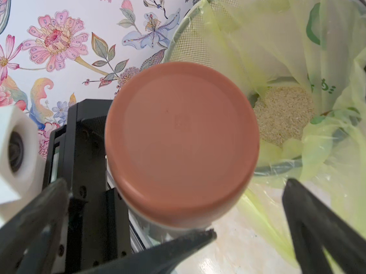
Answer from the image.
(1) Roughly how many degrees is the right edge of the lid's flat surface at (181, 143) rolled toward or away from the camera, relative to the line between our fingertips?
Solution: Away by 2°.
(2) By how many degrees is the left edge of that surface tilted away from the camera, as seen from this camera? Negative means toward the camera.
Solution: -3
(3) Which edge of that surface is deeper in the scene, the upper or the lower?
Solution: Upper.
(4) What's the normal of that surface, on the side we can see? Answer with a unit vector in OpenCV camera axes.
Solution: [0.06, -0.44, -0.90]
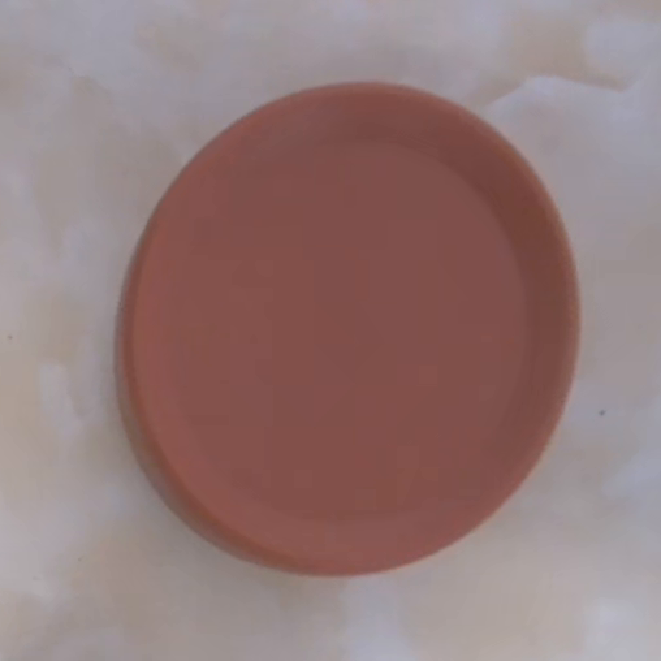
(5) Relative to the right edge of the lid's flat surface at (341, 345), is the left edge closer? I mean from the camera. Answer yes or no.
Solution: Yes.
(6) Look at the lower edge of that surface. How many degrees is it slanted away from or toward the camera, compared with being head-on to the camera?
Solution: Toward by 6°.
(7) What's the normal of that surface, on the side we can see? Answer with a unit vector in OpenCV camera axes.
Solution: [0.21, -0.11, -0.97]
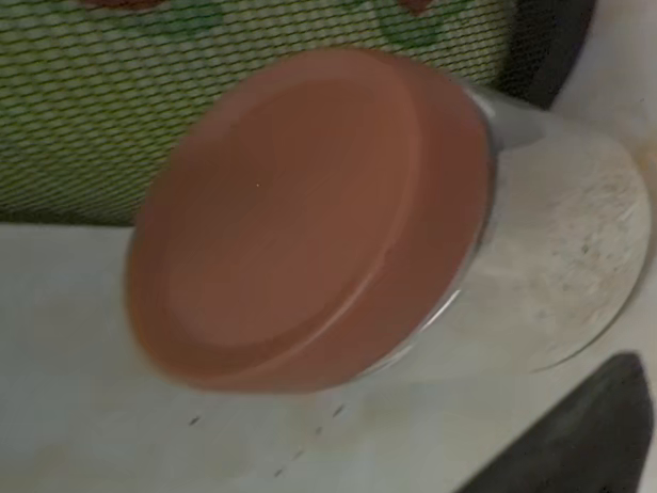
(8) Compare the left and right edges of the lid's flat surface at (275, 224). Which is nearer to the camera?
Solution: Right.
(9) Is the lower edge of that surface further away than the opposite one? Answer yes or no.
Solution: No.
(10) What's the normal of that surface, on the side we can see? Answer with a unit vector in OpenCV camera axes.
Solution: [-0.70, -0.19, -0.69]
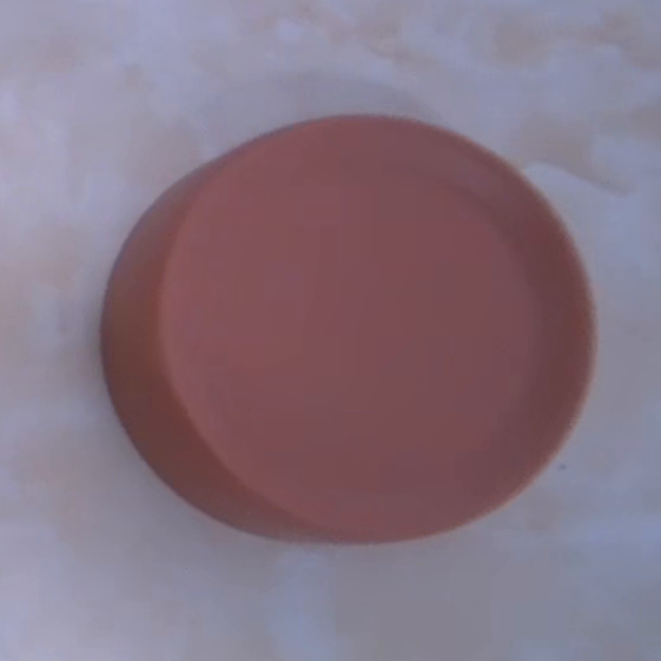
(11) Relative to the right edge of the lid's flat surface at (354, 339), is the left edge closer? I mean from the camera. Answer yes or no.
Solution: Yes.
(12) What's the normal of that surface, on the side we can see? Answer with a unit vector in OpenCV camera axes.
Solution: [0.52, -0.11, -0.85]
